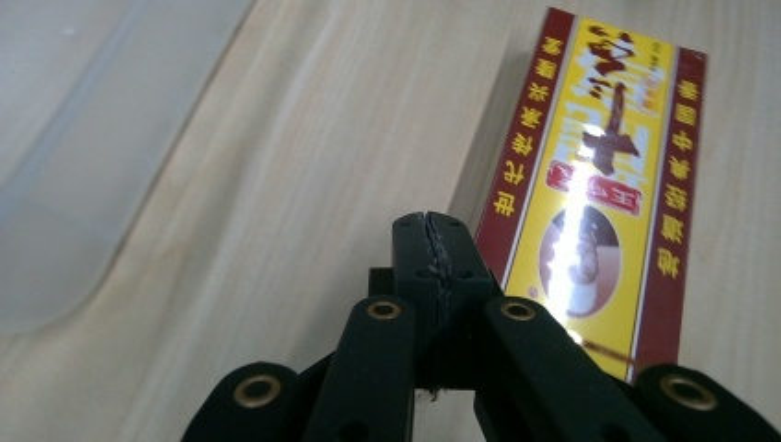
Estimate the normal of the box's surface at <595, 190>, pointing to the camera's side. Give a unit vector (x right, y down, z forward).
[0.04, -0.37, -0.93]
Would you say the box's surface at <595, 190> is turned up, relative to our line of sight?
yep
